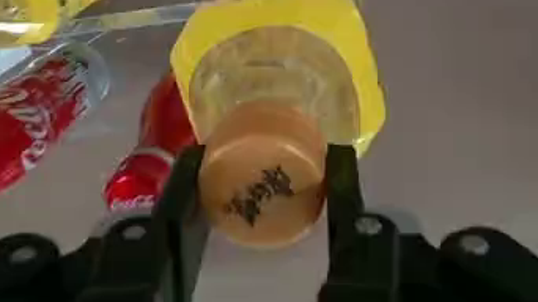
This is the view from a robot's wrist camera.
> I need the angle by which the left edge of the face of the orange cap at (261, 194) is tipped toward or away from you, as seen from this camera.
7 deg away from me
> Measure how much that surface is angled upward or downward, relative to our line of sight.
26 deg downward
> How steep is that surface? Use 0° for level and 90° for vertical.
9 deg
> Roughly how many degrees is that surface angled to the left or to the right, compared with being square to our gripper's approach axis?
2 deg to the left
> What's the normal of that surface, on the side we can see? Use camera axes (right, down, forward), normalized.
[-0.10, 0.37, -0.92]
